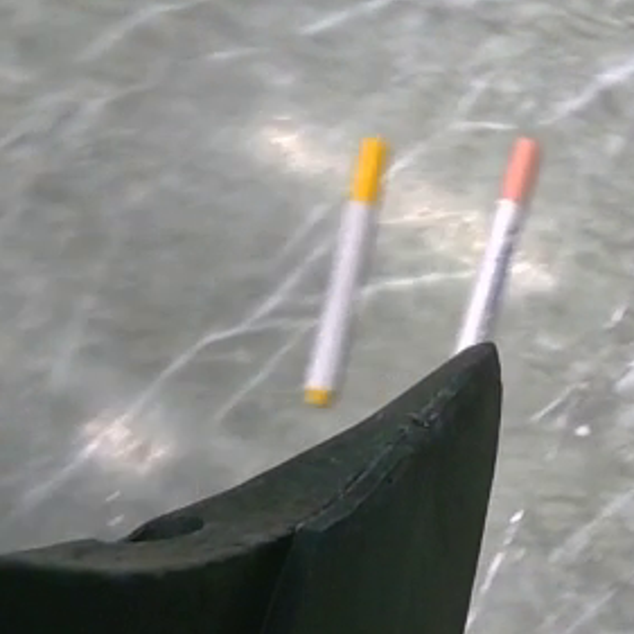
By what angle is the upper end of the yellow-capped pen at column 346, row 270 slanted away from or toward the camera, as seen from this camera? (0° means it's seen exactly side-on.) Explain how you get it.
Ends: upper column 376, row 137; lower column 317, row 405
Axis, lower to upper (right, down, forward): (0.20, -0.98, 0.04)
Result: 5° away
